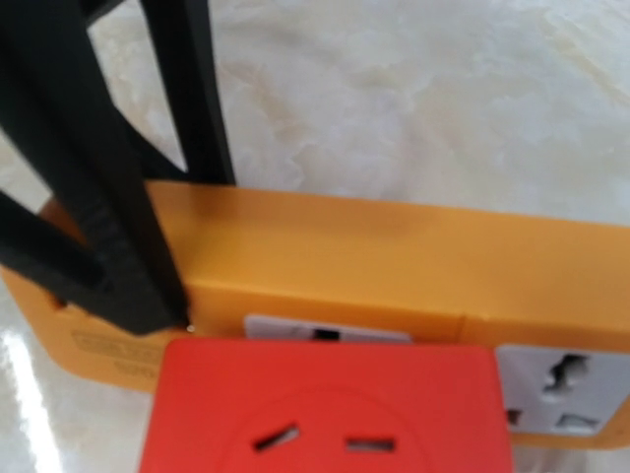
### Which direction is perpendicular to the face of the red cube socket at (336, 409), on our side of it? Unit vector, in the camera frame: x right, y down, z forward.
[-0.02, -0.69, -0.72]

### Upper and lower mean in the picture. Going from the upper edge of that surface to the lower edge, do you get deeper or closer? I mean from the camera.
Closer.

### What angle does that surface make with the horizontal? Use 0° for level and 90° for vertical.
16 degrees.

